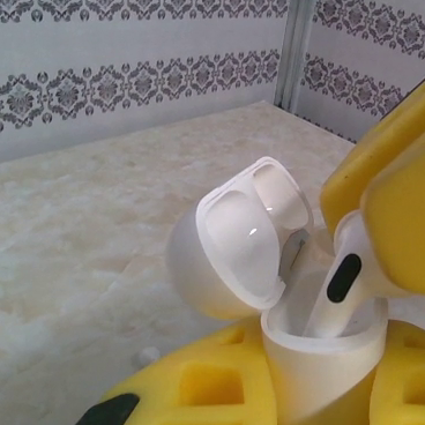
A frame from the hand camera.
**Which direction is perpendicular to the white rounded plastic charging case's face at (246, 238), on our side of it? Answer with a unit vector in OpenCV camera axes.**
(0.50, -0.43, -0.75)

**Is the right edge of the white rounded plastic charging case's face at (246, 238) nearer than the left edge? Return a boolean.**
False

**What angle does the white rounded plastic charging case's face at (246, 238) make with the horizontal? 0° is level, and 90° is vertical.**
35 degrees

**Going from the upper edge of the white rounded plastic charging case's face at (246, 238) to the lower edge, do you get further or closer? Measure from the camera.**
Closer

